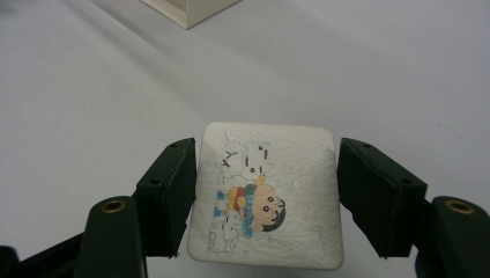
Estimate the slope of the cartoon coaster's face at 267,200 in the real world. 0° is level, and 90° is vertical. 9 deg
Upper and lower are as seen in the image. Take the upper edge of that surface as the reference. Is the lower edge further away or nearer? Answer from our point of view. nearer
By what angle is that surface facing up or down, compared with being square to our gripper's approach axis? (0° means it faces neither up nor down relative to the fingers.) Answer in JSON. {"direction": "up", "degrees": 43}
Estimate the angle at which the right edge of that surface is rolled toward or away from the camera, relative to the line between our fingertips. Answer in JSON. {"direction": "toward", "degrees": 2}
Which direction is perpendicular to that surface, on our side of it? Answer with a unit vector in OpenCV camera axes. x=-0.02, y=-0.44, z=-0.90
